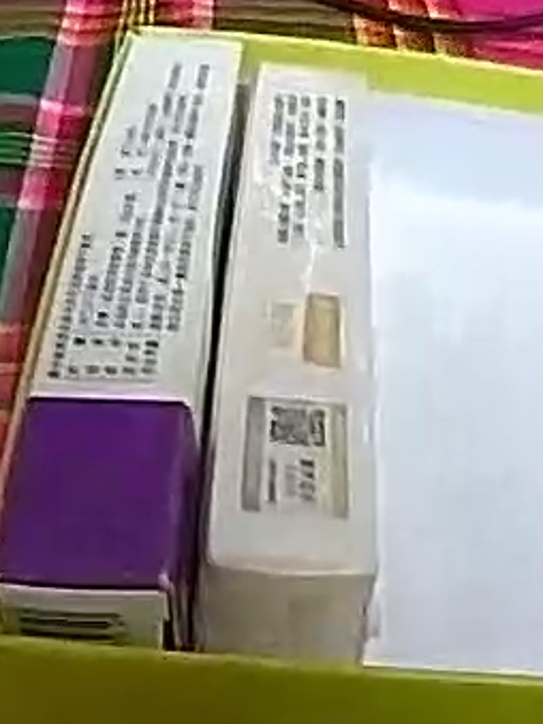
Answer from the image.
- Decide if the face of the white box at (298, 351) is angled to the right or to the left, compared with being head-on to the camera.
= Right.
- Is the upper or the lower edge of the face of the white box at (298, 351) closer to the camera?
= Lower.
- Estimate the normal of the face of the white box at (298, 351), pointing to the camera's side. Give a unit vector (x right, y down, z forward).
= x=0.12, y=-0.75, z=-0.65
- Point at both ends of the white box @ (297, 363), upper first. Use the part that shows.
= (311, 65) and (293, 663)
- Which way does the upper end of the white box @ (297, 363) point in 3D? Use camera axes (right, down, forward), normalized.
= x=0.03, y=-0.66, z=0.75
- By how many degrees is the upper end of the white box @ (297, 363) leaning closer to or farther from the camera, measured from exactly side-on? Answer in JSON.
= {"direction": "farther", "degrees": 52}
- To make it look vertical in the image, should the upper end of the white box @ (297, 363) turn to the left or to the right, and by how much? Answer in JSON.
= {"turn": "left", "degrees": 2}
